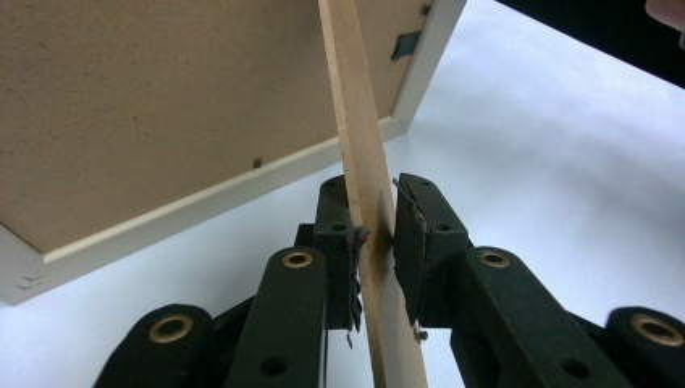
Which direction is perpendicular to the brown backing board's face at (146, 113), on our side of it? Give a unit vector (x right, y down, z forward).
(0.57, 0.70, -0.44)
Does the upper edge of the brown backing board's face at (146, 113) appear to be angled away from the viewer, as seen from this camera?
nope
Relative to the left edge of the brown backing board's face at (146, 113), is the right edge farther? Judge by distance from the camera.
yep
